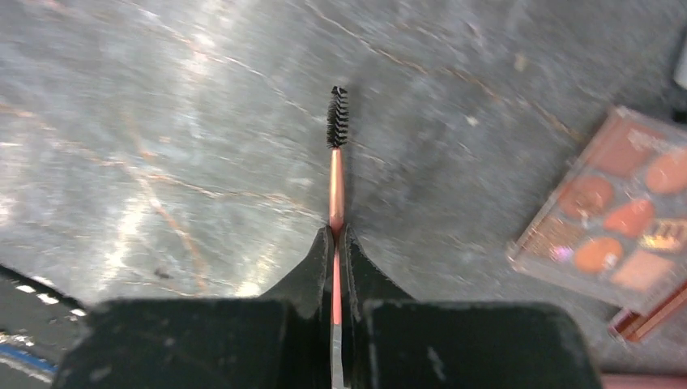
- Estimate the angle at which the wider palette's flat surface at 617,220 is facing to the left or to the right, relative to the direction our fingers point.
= 7 degrees to the left.
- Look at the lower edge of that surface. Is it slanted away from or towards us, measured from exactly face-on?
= Away from us.
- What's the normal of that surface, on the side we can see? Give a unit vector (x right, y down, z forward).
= [-0.12, 0.50, -0.86]
